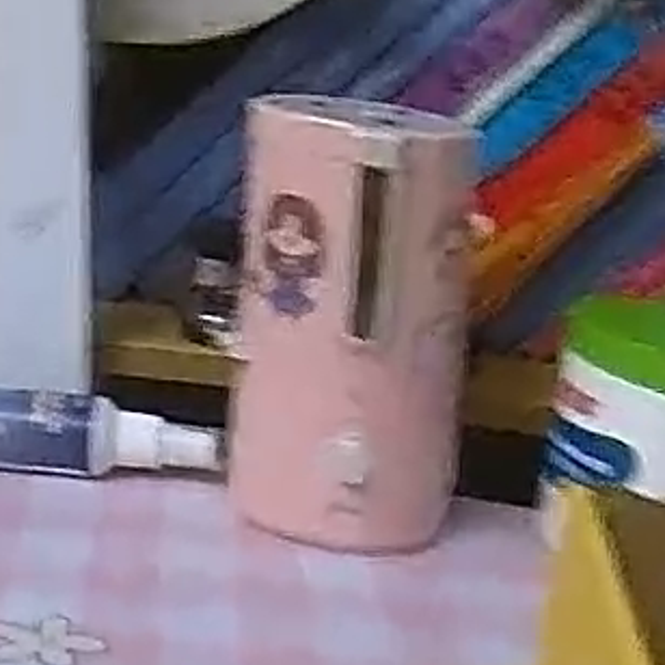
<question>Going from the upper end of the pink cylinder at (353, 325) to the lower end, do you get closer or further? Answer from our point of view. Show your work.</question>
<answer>Ends: lower (342, 554); upper (356, 99)
Axis, upper to lower (right, down, forward): (-0.06, 0.97, 0.25)
Result: Further</answer>
